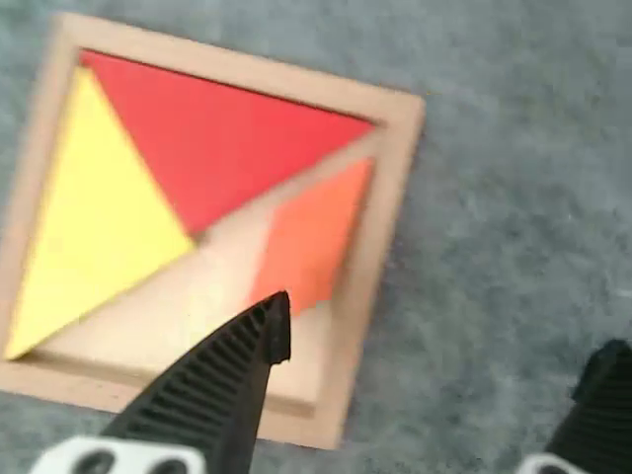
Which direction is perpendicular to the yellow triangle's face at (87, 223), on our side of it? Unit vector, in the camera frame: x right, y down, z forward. (0.04, 0.06, -1.00)
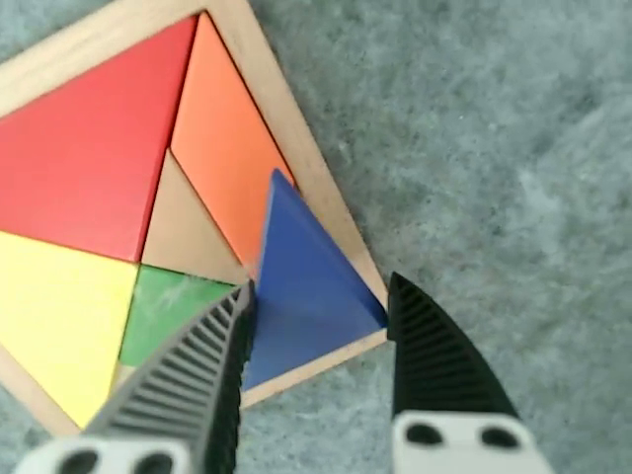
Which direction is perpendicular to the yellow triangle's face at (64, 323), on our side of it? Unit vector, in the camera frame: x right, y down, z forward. (0.14, 0.34, -0.93)
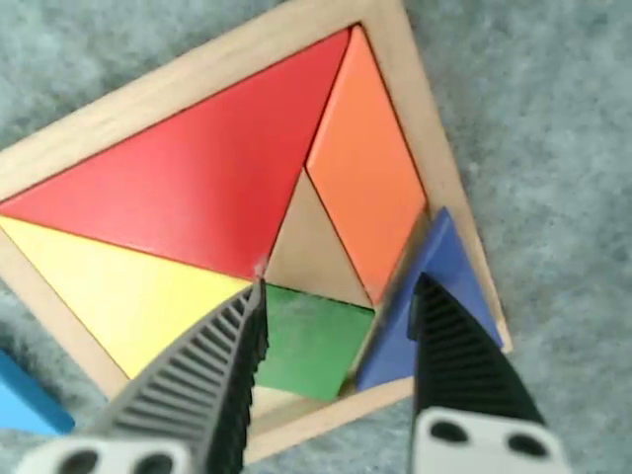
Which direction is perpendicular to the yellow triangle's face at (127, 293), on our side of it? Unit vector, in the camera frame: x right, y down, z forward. (0.06, 0.41, -0.91)
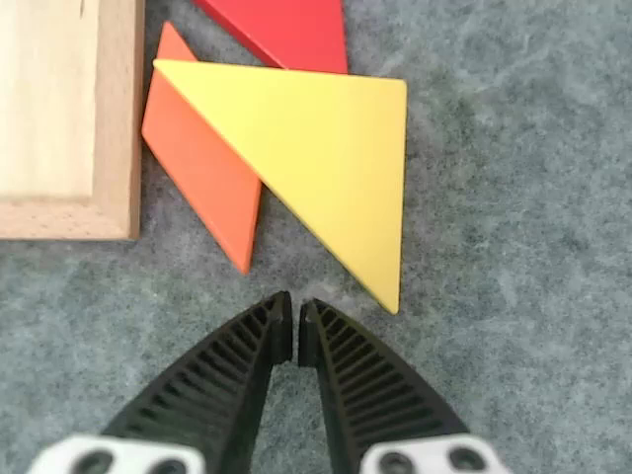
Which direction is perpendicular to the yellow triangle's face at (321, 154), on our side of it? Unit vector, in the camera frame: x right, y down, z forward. (0.16, -0.01, -0.99)
